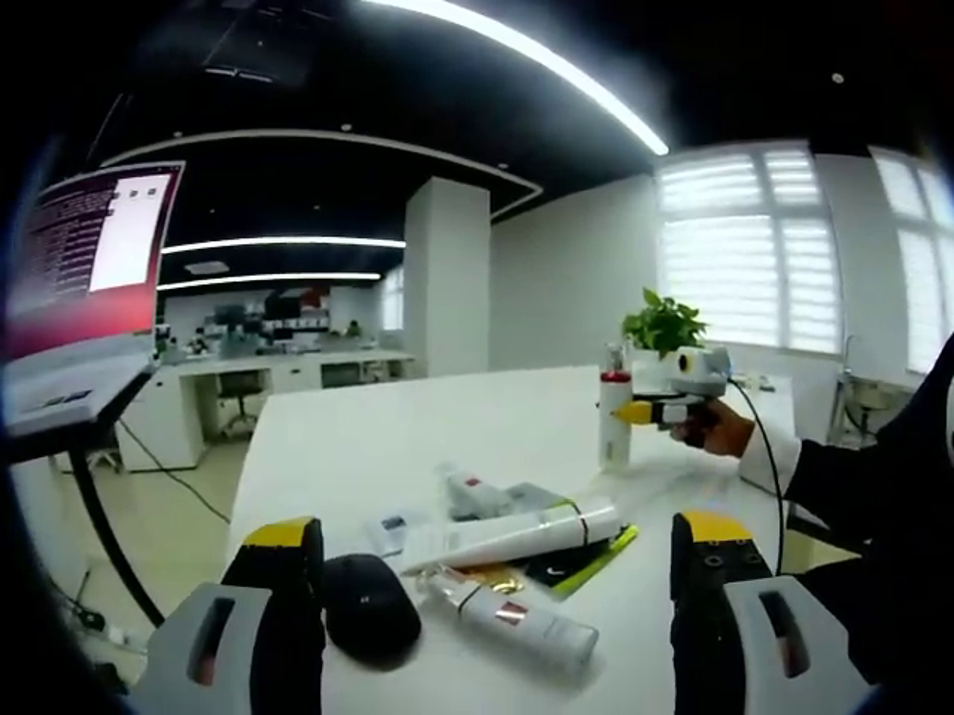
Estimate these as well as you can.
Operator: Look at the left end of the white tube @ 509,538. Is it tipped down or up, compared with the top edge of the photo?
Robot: down
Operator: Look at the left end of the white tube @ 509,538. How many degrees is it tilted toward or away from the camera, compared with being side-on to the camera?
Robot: 0°
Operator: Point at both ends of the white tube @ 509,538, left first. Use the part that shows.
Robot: 398,549 and 619,514
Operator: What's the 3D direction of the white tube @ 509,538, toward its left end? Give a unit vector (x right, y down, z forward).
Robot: (-0.99, 0.15, 0.01)
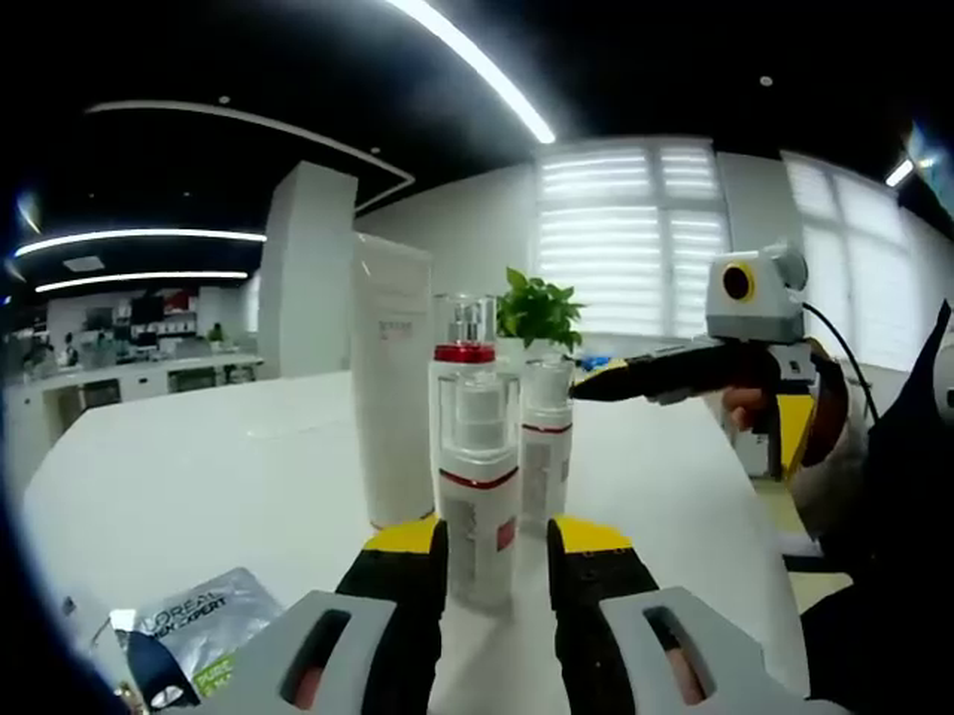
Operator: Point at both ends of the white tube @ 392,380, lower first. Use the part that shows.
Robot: 403,526 and 395,234
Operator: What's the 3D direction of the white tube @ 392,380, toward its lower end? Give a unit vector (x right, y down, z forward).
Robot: (0.00, 1.00, 0.05)
